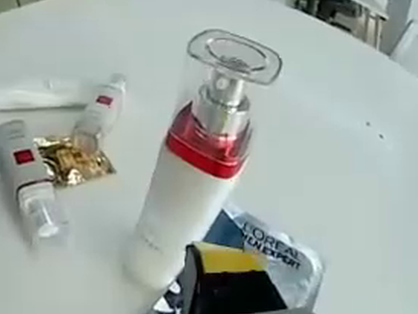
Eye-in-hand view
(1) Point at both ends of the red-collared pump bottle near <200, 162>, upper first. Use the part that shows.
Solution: <240, 36> and <140, 281>
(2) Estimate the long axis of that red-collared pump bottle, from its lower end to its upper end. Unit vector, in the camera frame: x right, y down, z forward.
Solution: (0.32, -0.78, -0.54)
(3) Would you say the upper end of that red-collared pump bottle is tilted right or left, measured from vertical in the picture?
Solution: right
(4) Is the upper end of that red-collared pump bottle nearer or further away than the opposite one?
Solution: nearer
